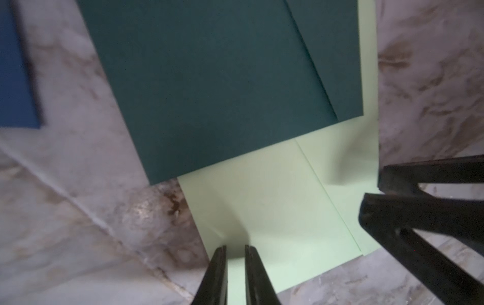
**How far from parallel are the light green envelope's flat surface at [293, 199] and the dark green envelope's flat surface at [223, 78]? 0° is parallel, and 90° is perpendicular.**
1°.

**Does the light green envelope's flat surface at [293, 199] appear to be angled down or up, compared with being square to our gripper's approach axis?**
Up.

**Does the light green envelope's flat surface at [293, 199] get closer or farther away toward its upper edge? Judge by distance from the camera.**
Closer.

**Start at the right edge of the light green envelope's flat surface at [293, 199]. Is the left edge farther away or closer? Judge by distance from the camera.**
Closer.

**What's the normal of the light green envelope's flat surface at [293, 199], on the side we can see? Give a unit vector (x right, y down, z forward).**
(0.20, 0.21, -0.96)

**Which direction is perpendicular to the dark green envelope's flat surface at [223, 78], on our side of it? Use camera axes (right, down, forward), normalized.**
(0.21, 0.21, -0.95)

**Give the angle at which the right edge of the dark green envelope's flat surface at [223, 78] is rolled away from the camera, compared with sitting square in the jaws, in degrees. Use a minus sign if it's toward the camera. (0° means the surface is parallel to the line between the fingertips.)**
11

